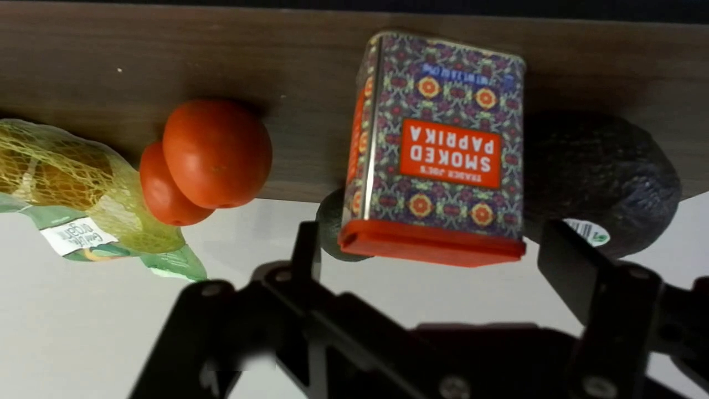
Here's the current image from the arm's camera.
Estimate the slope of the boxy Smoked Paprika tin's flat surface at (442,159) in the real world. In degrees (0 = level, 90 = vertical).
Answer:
88°
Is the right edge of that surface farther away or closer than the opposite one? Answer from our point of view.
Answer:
farther away
